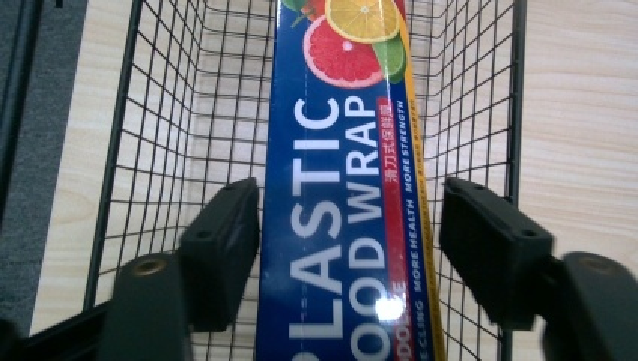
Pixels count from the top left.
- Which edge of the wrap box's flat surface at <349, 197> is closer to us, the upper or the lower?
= the lower edge
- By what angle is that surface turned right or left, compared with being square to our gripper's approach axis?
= right by 4°
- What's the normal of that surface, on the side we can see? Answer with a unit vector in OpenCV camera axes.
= (0.05, -0.31, -0.95)
